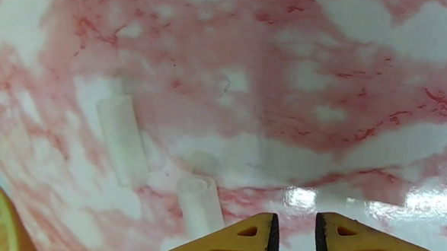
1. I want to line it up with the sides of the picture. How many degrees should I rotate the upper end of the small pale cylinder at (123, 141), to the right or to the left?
turn it 15 degrees right
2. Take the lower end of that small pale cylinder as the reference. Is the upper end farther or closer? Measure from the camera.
closer
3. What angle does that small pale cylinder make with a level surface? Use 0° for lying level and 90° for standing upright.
1 degree
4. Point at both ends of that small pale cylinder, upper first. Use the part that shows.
(112, 95) and (136, 187)
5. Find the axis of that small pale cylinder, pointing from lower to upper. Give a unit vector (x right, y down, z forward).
(-0.13, -0.93, -0.35)
